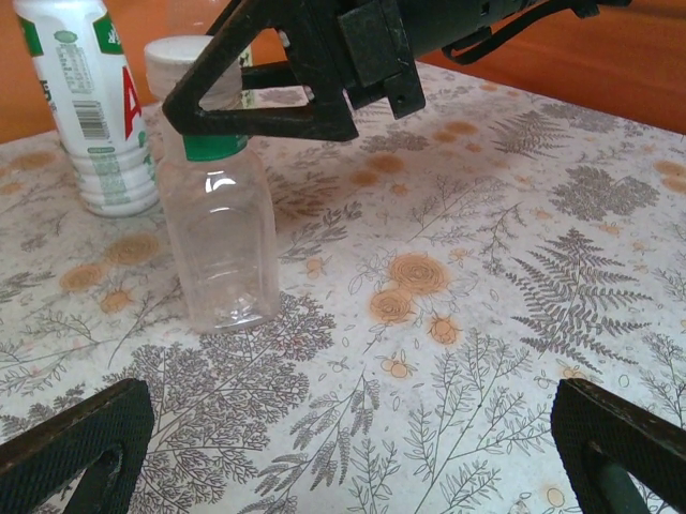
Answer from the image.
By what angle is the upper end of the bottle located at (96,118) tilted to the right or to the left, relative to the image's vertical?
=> To the left by 17 degrees
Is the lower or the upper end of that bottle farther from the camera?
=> The lower end
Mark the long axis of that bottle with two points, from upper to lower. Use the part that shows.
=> (61,0) and (125,216)
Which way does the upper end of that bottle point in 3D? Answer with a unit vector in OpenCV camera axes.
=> (0.06, -0.79, -0.61)
